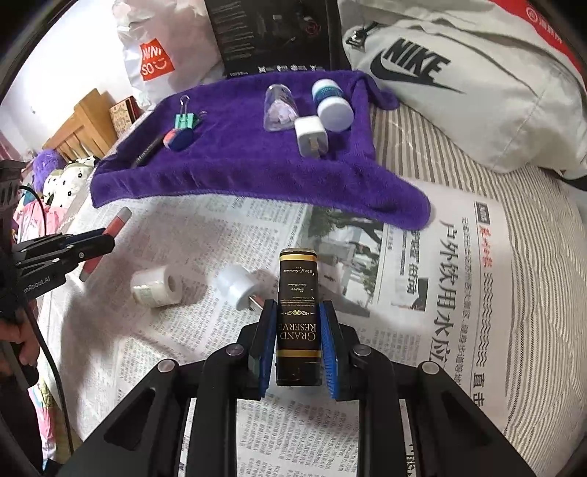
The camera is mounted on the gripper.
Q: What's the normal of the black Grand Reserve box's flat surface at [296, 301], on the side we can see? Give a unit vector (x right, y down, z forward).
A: [0.00, -0.53, -0.85]
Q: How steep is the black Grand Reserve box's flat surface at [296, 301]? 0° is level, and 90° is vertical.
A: 8 degrees.
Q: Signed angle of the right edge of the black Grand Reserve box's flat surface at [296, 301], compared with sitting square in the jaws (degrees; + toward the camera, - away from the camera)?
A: -1
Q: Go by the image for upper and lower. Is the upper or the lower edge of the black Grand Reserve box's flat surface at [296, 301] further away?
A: Upper.
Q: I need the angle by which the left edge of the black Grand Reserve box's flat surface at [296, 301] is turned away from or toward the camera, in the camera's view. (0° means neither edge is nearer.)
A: Toward by 1 degree.
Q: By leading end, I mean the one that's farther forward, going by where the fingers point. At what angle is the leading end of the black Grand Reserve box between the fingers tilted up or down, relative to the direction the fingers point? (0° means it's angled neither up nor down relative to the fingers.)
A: Up by 47 degrees.
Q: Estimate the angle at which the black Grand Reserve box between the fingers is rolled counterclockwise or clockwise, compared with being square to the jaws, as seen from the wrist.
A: Counterclockwise by 2 degrees.
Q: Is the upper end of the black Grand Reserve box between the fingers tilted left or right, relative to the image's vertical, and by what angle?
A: Left by 1 degree.
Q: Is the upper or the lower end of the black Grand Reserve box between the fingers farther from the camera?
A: Upper.
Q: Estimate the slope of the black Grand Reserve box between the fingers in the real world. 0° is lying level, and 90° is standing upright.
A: 0 degrees.
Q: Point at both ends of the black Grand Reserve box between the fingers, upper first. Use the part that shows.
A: [297, 248] and [299, 386]
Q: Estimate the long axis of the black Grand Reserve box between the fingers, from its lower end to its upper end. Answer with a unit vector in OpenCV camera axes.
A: [-0.01, -0.85, 0.52]
